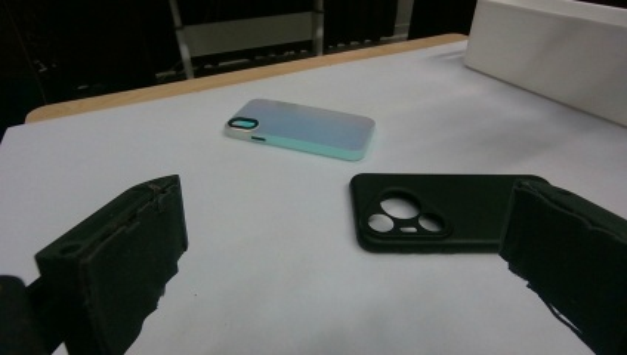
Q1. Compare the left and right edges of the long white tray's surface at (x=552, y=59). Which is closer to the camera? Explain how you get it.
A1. Normal (right, down, forward): x=-0.85, y=0.36, z=-0.40
Result: Right.

